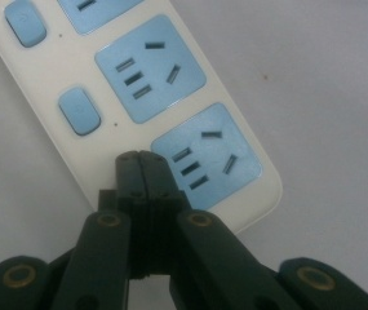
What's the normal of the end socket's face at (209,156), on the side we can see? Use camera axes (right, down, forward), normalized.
x=0.24, y=-0.01, z=-0.97
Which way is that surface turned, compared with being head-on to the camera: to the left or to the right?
right
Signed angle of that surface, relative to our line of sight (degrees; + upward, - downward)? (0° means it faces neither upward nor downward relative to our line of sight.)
0
